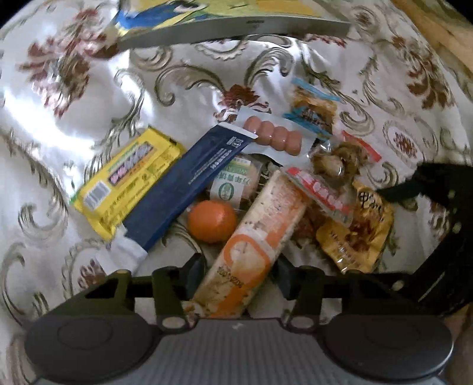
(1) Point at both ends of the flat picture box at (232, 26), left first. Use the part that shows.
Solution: (117, 51) and (349, 34)
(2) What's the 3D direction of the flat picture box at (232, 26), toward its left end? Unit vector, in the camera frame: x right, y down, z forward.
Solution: x=-0.93, y=0.30, z=-0.21
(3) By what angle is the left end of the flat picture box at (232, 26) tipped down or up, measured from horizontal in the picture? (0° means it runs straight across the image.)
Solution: 4° down
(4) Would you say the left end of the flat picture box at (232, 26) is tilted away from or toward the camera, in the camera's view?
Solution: toward
